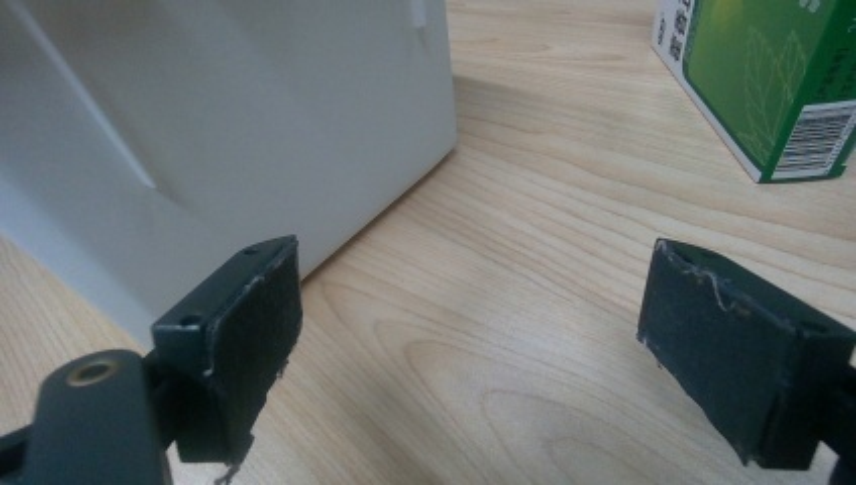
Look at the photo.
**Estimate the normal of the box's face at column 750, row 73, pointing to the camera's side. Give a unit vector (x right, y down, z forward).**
[-0.98, 0.09, 0.16]

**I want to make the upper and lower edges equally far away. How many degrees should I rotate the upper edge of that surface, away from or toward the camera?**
Turn it away from the camera by 5 degrees

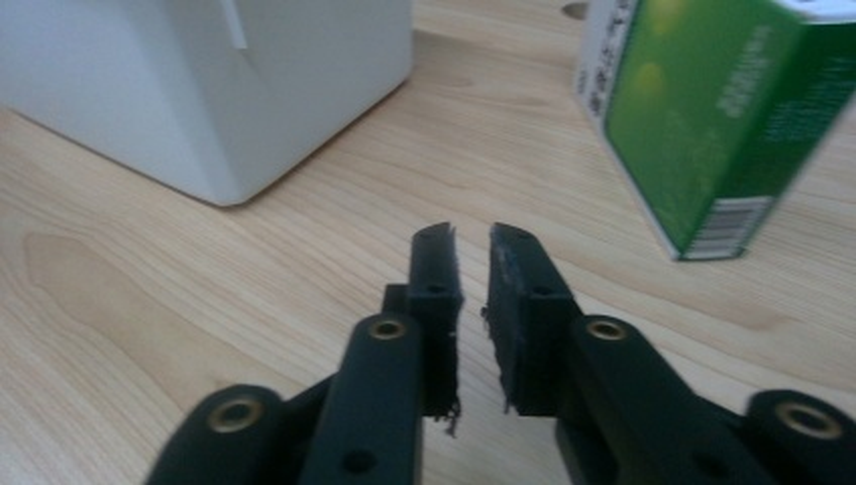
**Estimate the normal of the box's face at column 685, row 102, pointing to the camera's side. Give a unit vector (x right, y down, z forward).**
[-1.00, 0.08, -0.03]

